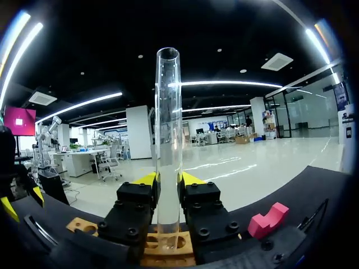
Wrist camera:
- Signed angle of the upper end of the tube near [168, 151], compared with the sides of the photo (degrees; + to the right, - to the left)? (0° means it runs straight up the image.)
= -1
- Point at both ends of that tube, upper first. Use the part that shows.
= [168, 47] and [171, 252]
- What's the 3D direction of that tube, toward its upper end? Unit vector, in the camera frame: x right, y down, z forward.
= (-0.02, -1.00, 0.09)
